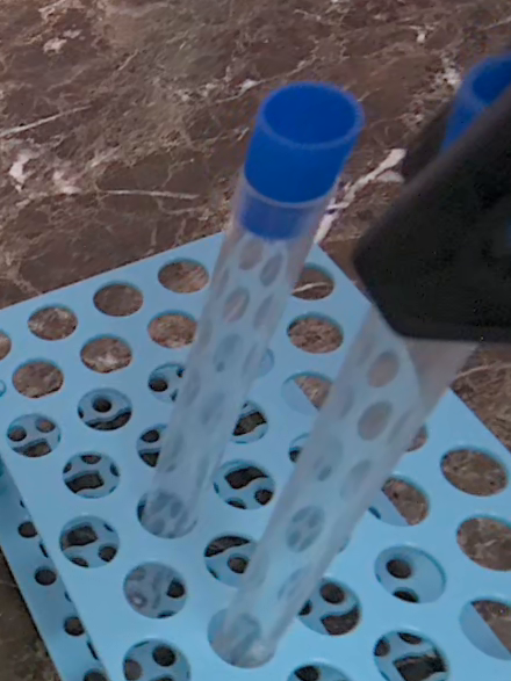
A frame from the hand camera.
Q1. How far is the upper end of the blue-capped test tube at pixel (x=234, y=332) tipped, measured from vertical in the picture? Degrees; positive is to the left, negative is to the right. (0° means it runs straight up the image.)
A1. -20

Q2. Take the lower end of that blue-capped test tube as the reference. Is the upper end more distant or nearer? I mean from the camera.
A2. Nearer.

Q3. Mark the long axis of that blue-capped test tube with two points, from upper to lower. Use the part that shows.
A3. (x=326, y=84) and (x=158, y=536)

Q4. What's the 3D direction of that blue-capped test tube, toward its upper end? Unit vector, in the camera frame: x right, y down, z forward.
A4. [0.25, -0.70, -0.67]

